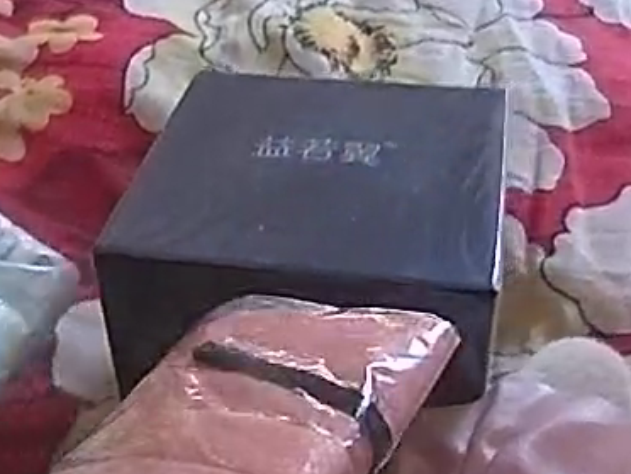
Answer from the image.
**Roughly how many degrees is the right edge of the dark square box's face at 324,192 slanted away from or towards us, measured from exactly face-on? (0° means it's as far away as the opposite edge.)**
3° towards.

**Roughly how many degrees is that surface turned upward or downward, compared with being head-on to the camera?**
55° up.

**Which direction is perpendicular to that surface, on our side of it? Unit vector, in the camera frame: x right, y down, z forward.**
[-0.03, -0.80, -0.60]

